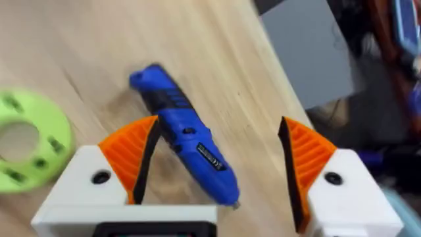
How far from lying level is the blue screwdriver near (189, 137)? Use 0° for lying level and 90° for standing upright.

3°.

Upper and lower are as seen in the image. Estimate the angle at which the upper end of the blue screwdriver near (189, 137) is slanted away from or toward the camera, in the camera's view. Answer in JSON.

{"direction": "toward", "degrees": 9}

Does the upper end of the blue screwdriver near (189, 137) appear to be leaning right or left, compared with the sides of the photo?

Left.

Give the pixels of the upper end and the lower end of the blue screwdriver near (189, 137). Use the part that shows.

(142, 67) and (235, 208)

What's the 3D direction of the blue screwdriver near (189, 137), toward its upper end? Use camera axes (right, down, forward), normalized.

(-0.53, -0.84, -0.13)

